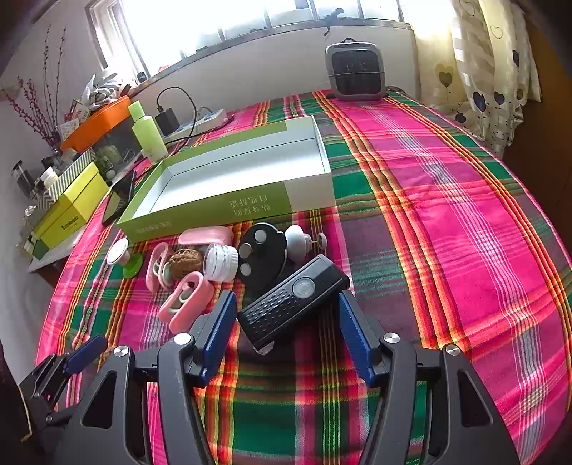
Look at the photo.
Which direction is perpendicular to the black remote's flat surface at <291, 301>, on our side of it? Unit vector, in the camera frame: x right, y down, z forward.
x=-0.22, y=-0.62, z=-0.75
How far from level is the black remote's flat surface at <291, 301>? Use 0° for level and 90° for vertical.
2 degrees
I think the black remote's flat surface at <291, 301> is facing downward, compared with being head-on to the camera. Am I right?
no
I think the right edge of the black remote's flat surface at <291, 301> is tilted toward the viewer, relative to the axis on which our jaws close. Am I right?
yes
